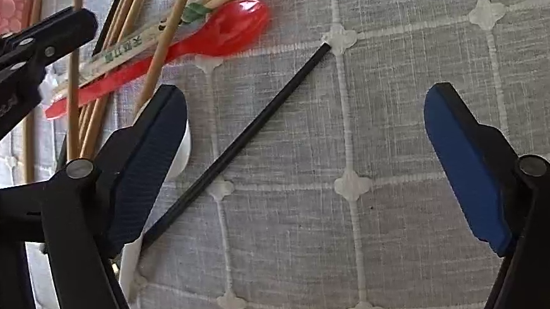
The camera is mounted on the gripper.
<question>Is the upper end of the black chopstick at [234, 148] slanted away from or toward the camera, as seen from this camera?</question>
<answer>toward</answer>
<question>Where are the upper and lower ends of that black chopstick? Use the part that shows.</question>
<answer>[328, 44] and [139, 247]</answer>
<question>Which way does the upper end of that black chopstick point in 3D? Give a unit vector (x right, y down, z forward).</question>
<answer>x=0.64, y=-0.69, z=-0.34</answer>
